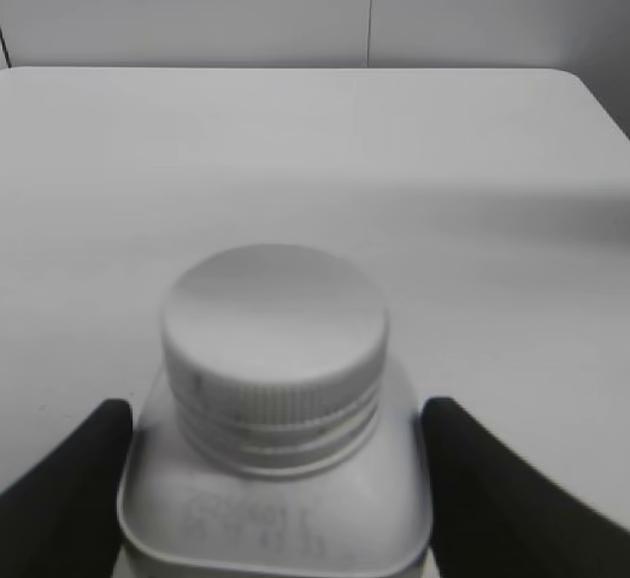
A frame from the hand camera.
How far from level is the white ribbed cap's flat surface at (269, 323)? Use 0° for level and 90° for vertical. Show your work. Normal (right, down, forward): x=0.08, y=-0.75, z=-0.65
Up: x=0.01, y=-0.80, z=-0.60
Result: 6 degrees
